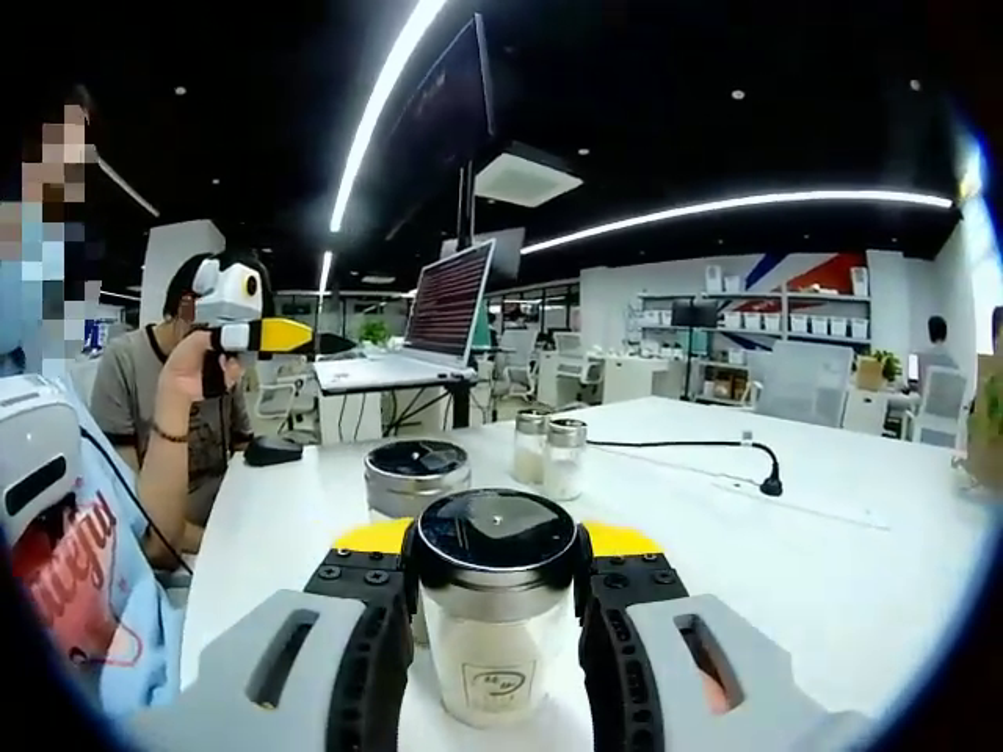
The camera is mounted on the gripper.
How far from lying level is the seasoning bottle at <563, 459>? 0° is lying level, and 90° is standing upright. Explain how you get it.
Ends: lower <560, 500>; upper <566, 418>
Axis, upper to lower (right, down, forward): (0.00, 0.99, 0.10)
Up: (0.03, -0.99, -0.11)
Result: 88°

